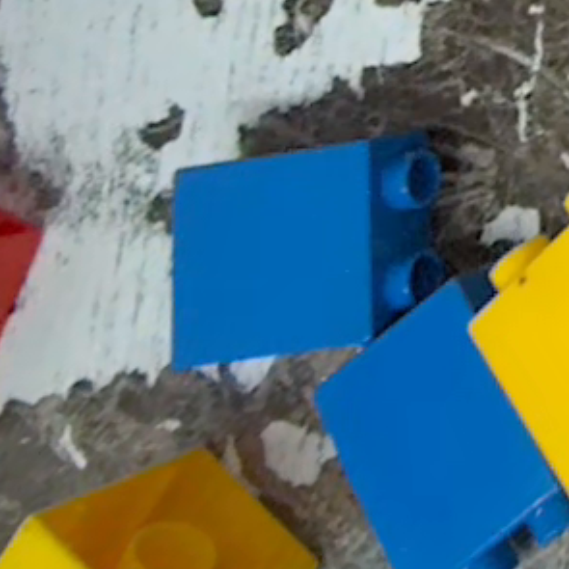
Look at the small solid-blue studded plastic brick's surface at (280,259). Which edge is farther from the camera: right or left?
the left edge
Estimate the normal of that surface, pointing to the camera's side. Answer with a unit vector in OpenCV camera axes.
x=-0.67, y=0.13, z=-0.73
